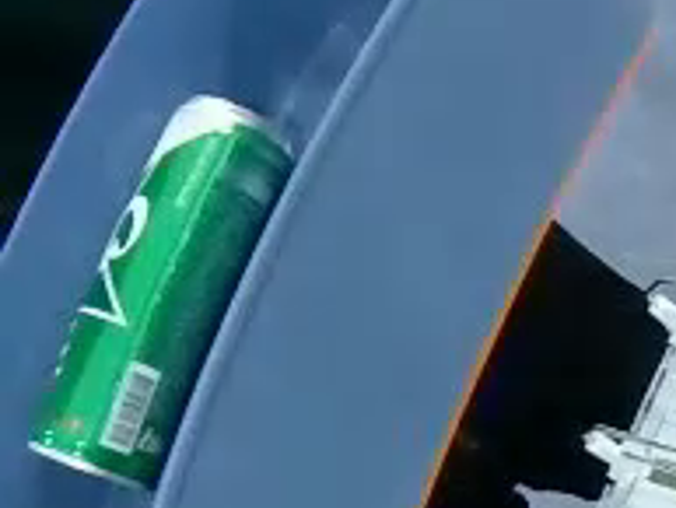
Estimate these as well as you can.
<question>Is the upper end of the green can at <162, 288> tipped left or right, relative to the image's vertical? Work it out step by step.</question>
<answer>Ends: upper <247, 110>; lower <91, 473>
Result: right</answer>
